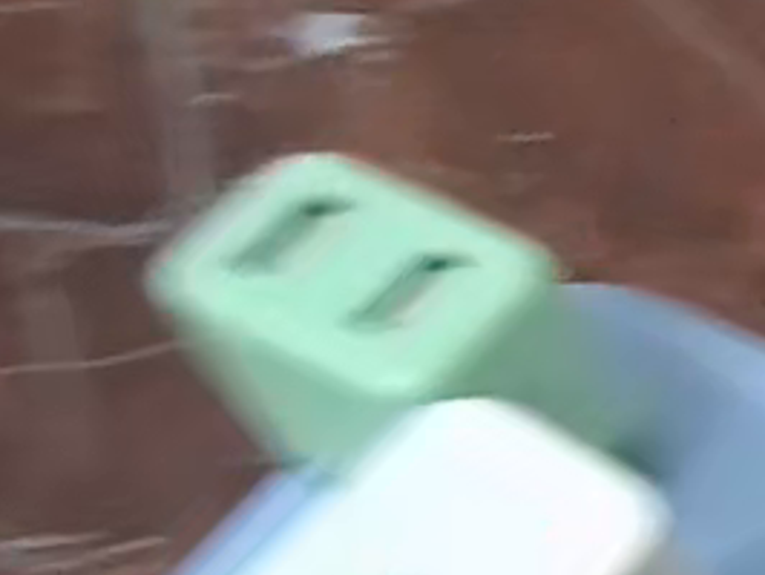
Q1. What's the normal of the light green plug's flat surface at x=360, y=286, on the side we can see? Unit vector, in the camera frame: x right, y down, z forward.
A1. [-0.34, -0.60, -0.72]

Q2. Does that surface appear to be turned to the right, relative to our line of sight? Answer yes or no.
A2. no

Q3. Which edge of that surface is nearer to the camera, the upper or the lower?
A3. lower

